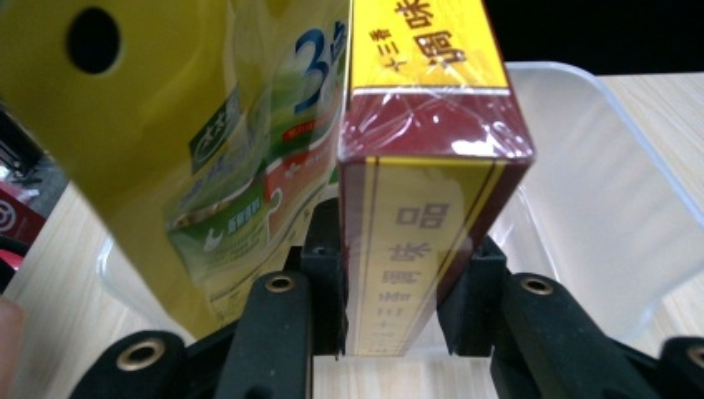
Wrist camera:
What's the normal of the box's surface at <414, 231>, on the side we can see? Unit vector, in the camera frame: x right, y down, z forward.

[0.01, 0.78, -0.62]

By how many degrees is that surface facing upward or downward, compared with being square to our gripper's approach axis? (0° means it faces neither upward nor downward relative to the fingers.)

down by 34 degrees

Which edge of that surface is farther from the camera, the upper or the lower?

lower

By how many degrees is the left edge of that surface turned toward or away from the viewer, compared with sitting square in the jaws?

toward by 1 degree

